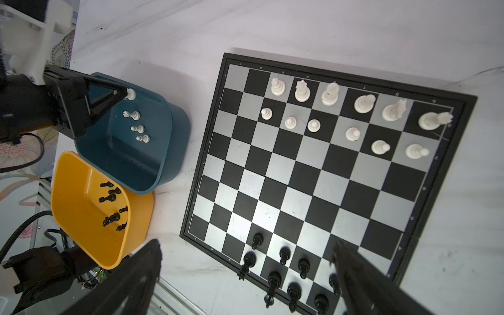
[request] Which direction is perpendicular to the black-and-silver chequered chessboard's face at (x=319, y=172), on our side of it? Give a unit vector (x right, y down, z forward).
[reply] x=-0.32, y=0.06, z=-0.95
